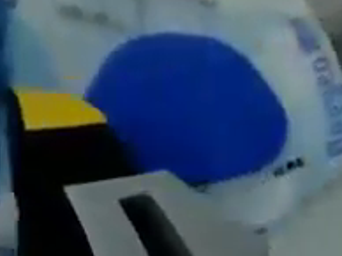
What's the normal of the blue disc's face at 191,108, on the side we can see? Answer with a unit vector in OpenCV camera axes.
(0.53, -0.33, -0.78)
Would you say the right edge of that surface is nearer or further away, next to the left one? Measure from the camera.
Further away.
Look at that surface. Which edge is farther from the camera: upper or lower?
The upper edge.
